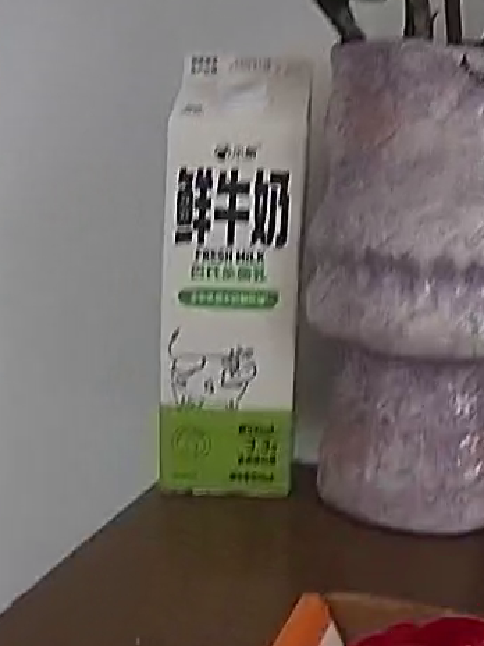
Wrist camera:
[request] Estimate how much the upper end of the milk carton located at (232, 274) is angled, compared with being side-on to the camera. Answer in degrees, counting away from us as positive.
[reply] -7
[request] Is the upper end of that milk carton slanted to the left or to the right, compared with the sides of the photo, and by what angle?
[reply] Right by 1°.
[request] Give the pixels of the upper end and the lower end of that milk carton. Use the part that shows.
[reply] (239, 55) and (233, 494)
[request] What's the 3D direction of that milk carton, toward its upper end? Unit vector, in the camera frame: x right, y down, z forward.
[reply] [0.00, -0.99, -0.16]
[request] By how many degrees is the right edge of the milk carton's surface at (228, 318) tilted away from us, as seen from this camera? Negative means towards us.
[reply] -7
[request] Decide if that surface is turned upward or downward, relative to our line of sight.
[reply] Down.
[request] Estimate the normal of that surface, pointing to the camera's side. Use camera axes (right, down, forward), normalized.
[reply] [-0.10, 0.17, -0.98]
